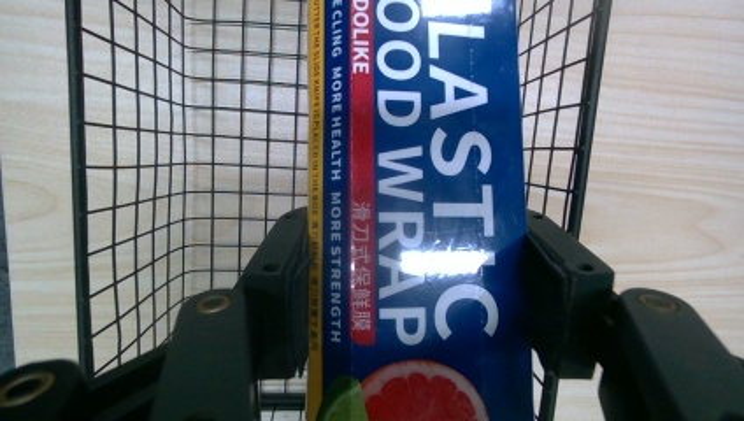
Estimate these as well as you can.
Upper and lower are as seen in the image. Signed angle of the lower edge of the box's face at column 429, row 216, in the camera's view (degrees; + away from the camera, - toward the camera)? -5
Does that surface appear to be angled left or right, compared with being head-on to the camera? right
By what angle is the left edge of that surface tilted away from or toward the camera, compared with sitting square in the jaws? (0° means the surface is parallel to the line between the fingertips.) 8° toward
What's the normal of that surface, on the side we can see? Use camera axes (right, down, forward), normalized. x=0.14, y=-0.10, z=-0.99
